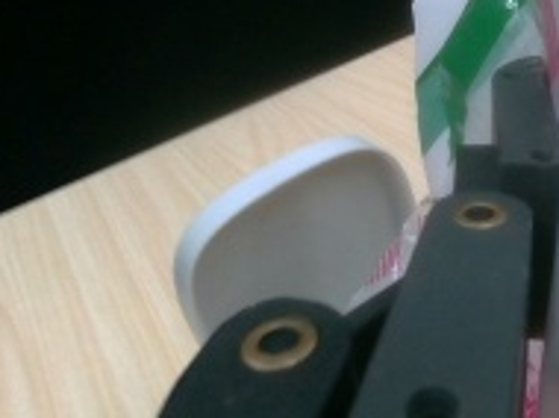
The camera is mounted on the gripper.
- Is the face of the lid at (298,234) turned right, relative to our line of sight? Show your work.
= Normal (right, down, forward): [0.51, 0.47, -0.73]
Result: yes
